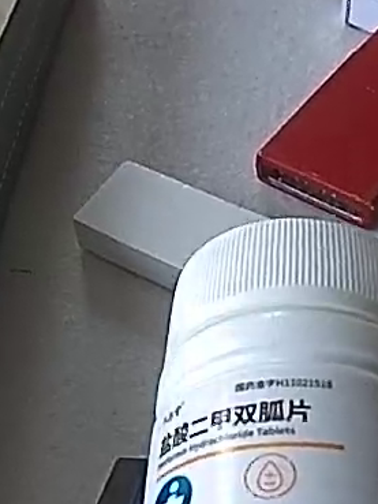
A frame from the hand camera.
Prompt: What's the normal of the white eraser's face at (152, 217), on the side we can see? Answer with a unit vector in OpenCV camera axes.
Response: x=-0.09, y=-0.63, z=-0.77

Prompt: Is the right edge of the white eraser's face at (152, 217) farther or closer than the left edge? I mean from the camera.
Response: closer

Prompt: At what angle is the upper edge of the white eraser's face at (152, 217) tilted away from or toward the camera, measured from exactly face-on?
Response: 42° away from the camera

